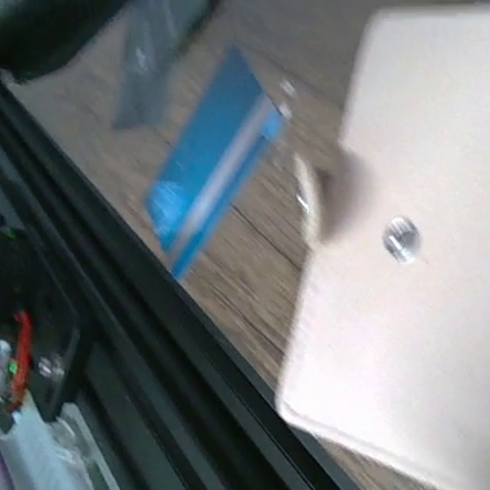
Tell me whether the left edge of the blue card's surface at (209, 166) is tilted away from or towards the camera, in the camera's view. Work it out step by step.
Normal (right, down, forward): x=-0.79, y=-0.18, z=-0.58
Result: Away.
